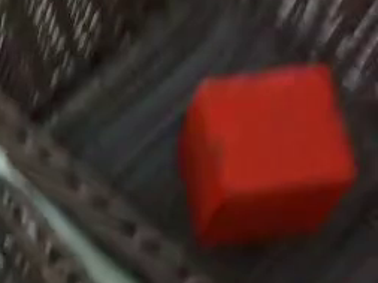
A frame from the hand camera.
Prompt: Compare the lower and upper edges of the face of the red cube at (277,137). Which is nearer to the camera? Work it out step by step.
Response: Normal (right, down, forward): x=0.19, y=-0.46, z=-0.87
Result: lower

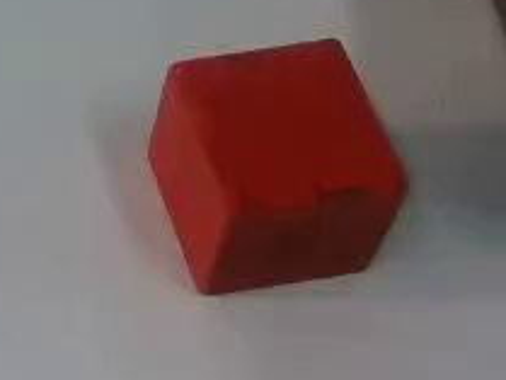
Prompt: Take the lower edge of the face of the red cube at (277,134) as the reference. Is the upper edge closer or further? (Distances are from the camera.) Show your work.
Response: Normal (right, down, forward): x=0.18, y=-0.53, z=-0.83
Result: further

